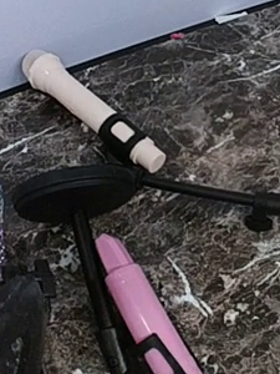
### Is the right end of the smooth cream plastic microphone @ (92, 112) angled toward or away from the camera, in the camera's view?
Toward the camera.

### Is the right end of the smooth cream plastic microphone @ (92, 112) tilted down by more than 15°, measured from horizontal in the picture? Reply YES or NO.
YES

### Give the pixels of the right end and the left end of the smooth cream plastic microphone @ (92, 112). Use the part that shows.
(161, 167) and (26, 55)

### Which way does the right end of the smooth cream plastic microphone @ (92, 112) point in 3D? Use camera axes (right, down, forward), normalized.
x=0.70, y=0.58, z=-0.42

